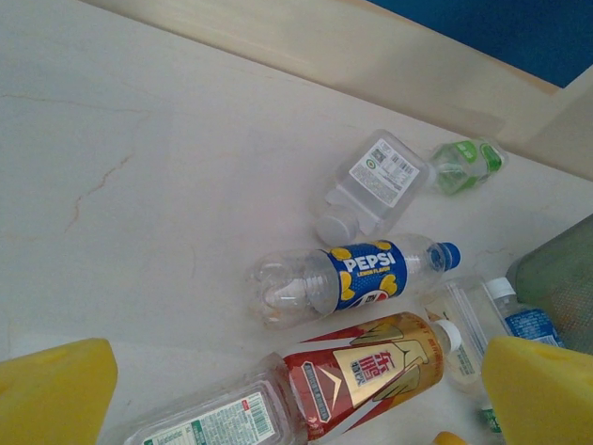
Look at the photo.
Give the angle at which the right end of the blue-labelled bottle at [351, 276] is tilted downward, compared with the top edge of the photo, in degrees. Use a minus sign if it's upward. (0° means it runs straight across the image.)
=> -13
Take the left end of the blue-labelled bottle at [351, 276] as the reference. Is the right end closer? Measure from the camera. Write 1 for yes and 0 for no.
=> 0
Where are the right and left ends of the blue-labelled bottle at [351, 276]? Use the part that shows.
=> [459, 252] and [250, 299]
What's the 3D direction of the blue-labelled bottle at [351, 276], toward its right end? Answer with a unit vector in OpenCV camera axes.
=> [0.87, -0.11, 0.48]
